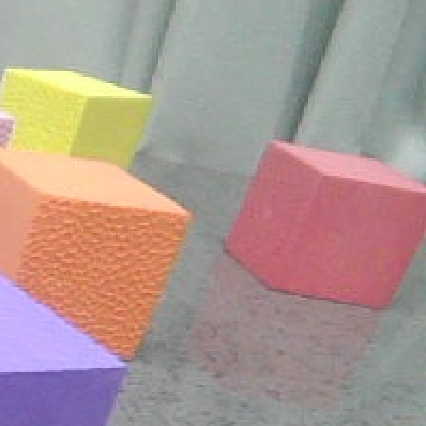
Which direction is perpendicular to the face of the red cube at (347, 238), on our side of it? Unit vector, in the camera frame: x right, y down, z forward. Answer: (0.35, 0.32, -0.88)
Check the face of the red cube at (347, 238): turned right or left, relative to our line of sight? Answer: right
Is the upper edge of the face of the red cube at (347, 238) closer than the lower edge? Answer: yes
